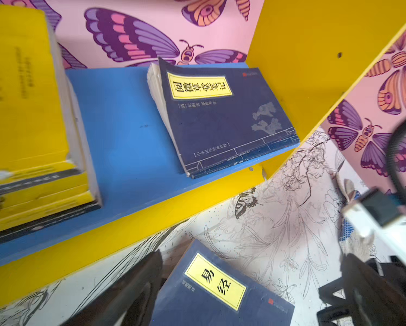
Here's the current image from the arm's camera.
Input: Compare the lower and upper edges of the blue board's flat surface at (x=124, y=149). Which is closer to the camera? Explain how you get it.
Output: Normal (right, down, forward): x=0.11, y=-0.49, z=-0.86
Result: The lower edge.
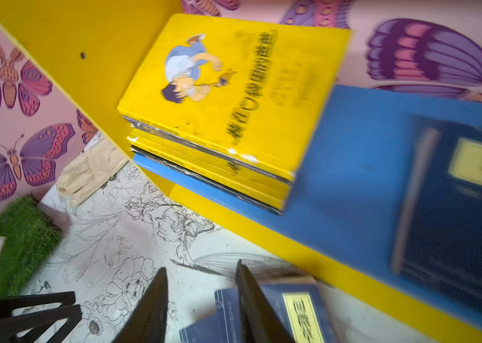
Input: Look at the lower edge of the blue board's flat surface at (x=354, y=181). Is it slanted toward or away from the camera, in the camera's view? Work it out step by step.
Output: Normal (right, down, forward): x=-0.11, y=-0.48, z=-0.87
Result: Toward the camera.
